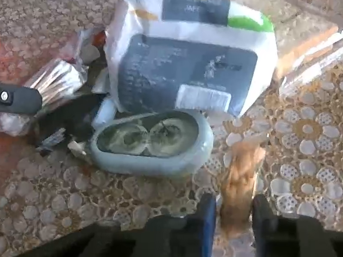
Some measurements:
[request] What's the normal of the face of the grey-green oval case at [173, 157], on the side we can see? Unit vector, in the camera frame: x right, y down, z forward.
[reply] x=-0.24, y=-0.55, z=-0.80
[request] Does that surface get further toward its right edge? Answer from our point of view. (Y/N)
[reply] N
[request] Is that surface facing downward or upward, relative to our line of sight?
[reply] Up.
